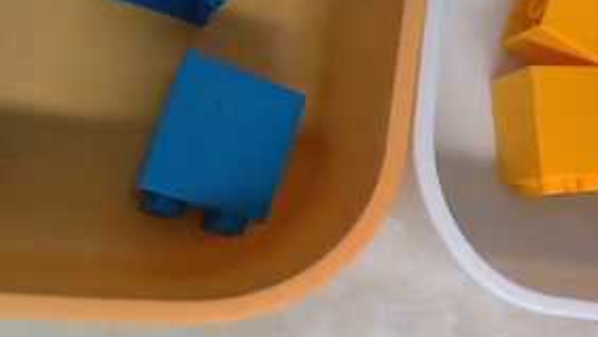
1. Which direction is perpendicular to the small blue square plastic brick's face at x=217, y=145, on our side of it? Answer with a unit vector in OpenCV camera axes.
x=0.21, y=-0.09, z=-0.97
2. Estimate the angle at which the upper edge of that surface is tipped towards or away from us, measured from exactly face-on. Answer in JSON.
{"direction": "away", "degrees": 6}
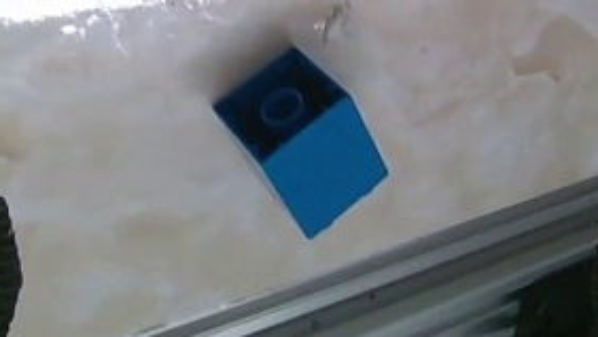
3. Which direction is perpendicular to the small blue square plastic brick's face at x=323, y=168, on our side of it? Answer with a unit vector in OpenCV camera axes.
x=0.50, y=0.54, z=-0.68
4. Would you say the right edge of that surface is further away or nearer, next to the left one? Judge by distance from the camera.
Further away
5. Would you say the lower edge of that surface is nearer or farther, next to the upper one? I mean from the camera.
Farther
